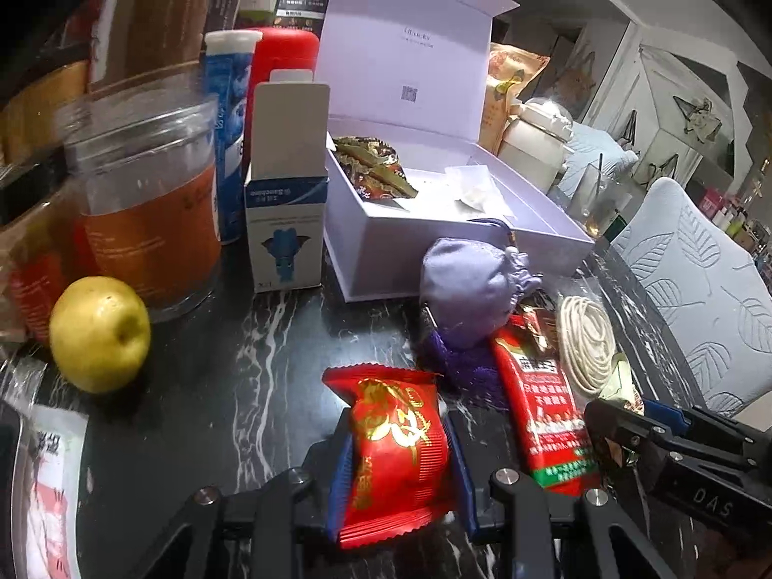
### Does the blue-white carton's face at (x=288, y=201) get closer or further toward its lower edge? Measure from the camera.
Further

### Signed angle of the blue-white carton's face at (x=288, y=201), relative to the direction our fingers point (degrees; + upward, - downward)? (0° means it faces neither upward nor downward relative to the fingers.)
-41

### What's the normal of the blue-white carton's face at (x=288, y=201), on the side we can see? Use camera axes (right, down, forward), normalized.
[0.30, 0.70, -0.65]

